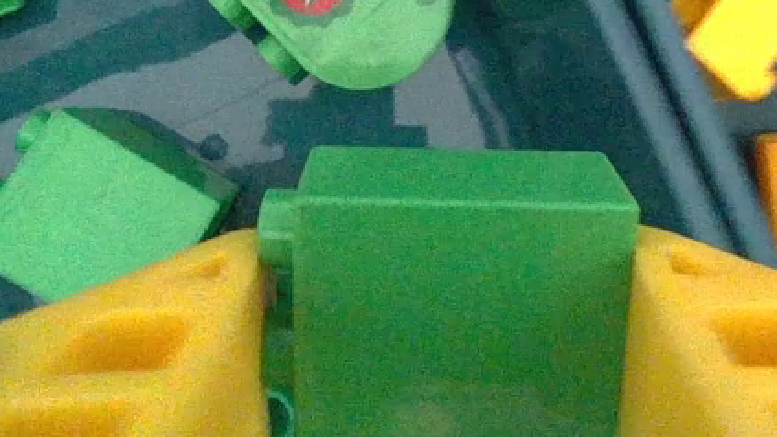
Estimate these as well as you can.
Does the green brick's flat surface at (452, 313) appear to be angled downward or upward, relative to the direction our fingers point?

upward

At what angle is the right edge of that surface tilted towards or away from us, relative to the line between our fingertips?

away from us by 3°

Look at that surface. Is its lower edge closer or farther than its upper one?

farther

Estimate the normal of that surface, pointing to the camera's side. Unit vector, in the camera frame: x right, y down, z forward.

[-0.02, 0.43, -0.90]

